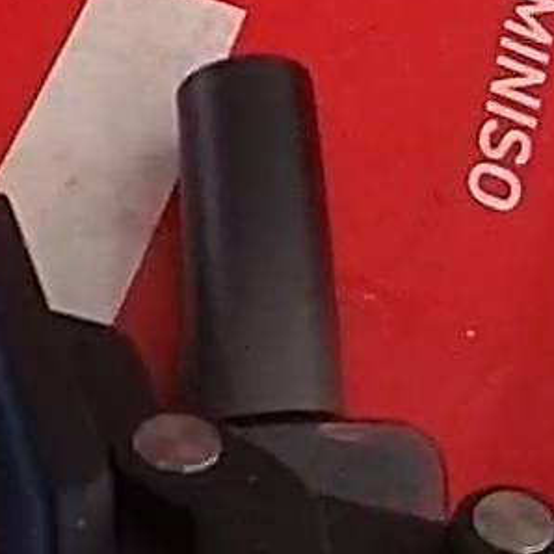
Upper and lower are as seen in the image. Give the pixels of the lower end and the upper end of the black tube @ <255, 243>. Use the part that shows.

<261, 430> and <241, 56>

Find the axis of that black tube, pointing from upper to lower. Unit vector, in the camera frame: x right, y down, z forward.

x=0.07, y=0.93, z=-0.35

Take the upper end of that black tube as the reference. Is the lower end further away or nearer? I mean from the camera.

Nearer

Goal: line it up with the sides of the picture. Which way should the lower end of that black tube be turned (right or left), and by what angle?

Turn it left by 3 degrees

